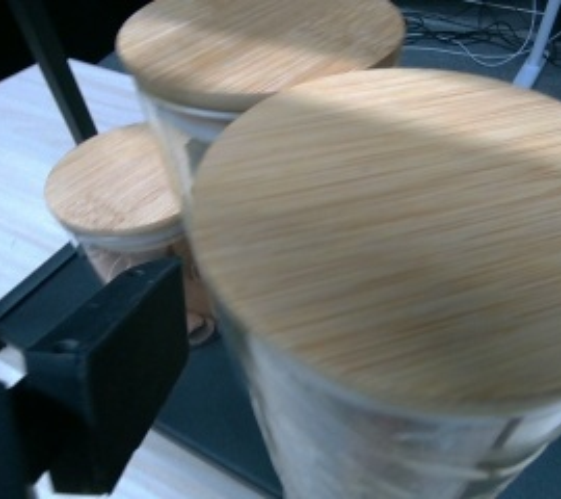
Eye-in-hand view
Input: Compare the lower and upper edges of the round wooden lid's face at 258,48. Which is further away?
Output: Upper
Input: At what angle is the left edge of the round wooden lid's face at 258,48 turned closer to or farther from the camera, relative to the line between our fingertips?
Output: 1° farther
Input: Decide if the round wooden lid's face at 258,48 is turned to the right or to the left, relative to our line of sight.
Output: Left
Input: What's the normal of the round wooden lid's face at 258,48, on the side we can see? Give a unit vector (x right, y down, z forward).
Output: [-0.09, -0.65, -0.75]
